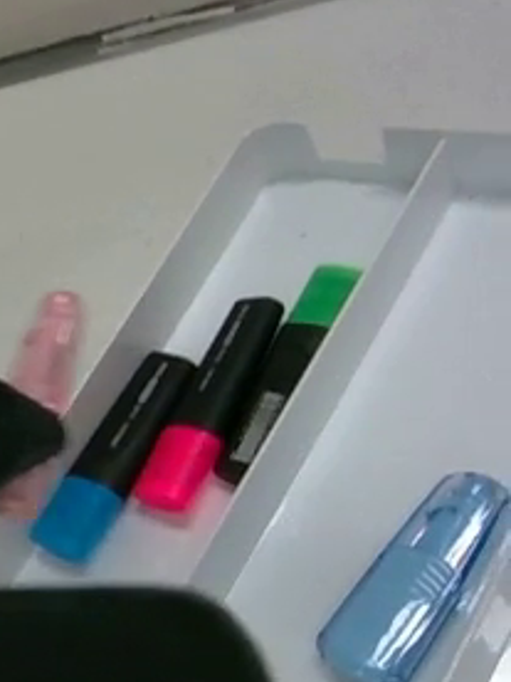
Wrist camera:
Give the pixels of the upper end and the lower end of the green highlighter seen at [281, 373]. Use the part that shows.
[338, 262] and [226, 480]
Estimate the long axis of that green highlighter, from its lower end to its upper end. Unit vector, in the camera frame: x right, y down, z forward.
[0.38, -0.80, 0.47]
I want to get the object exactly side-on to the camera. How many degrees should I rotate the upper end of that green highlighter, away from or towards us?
Turn it towards us by 27°
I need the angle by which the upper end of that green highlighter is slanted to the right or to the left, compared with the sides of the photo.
To the right by 27°
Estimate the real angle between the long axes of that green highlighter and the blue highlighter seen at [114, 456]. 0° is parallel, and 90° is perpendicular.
2°
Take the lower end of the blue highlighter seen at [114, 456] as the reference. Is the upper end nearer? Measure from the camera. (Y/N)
N
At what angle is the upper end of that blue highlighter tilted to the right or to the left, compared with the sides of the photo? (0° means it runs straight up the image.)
To the right by 31°
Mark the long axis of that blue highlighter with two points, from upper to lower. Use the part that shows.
[174, 354] and [54, 557]
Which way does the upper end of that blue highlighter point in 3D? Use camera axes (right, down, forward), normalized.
[0.39, -0.77, 0.50]
